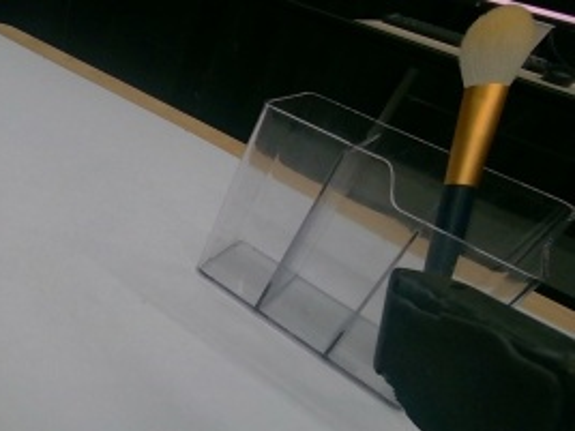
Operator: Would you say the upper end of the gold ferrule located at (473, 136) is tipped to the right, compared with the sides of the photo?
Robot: Yes
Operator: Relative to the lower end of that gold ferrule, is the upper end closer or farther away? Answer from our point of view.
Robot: Farther away
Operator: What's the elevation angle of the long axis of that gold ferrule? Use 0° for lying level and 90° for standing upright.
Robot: 55 degrees
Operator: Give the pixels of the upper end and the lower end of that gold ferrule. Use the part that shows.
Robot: (487, 84) and (460, 184)
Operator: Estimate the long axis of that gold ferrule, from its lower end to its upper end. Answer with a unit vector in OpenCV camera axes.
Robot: [0.23, -0.96, 0.15]
